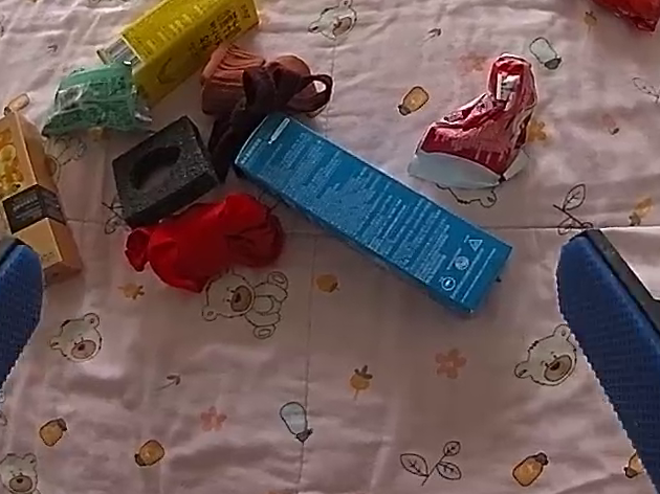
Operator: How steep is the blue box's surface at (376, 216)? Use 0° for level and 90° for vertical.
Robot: 4°
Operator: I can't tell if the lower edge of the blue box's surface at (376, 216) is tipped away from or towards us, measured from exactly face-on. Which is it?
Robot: towards
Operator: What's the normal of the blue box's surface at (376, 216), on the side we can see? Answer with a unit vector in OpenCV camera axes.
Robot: x=-0.15, y=-0.20, z=-0.97
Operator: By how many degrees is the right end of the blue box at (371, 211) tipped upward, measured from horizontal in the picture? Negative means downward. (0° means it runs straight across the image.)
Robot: -31
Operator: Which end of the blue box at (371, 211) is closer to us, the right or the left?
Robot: right
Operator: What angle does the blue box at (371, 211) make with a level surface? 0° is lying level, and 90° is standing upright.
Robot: 2°
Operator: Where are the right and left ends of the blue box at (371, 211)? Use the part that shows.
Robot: (494, 283) and (249, 135)
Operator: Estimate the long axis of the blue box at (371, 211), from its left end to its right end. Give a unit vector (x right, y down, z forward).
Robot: x=0.81, y=0.53, z=-0.24
